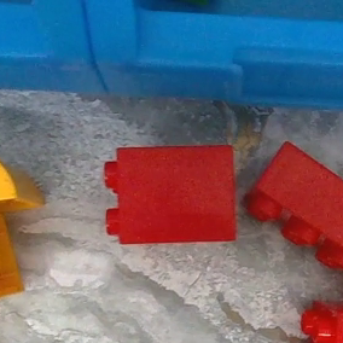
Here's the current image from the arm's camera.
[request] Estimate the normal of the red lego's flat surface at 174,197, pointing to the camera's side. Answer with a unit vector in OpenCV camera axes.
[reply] (-0.03, -0.15, -0.99)
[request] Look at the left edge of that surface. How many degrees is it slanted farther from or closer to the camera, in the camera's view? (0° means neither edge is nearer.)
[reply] farther from the camera by 1 degree
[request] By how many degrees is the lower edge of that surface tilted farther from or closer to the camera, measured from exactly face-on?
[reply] closer to the camera by 5 degrees
